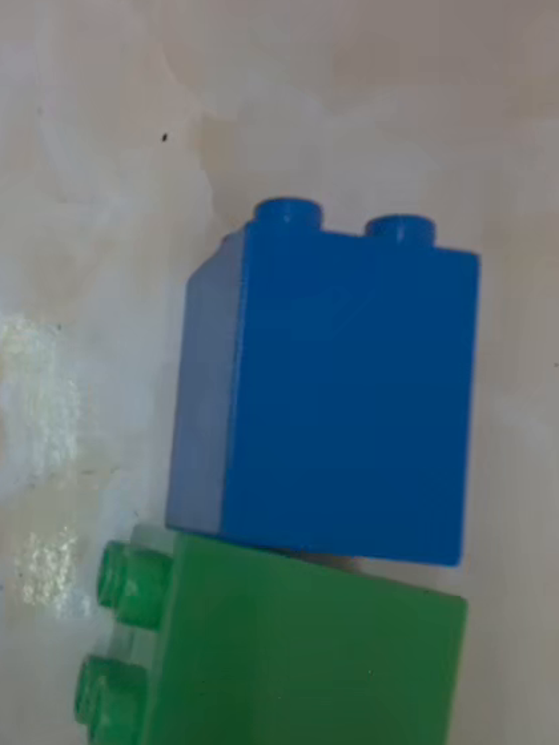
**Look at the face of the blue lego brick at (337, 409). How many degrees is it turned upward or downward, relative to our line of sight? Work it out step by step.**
Normal (right, down, forward): [0.33, -0.11, -0.94]
Result: 4° up

